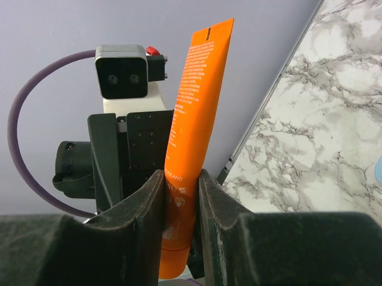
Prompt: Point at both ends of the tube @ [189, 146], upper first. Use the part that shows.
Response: [212, 15] and [167, 279]

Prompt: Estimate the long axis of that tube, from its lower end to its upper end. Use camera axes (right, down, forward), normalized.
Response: (0.16, -0.98, -0.11)

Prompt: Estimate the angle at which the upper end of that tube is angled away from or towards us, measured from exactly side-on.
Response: 10 degrees towards

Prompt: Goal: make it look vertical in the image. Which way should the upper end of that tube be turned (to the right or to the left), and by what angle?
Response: Turn it 10 degrees left

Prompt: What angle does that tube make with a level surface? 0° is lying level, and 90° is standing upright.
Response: 14 degrees

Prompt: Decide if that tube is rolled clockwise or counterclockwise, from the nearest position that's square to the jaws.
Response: CW

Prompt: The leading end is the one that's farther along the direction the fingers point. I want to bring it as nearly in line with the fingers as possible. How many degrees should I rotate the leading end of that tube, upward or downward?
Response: Turn it 47 degrees down

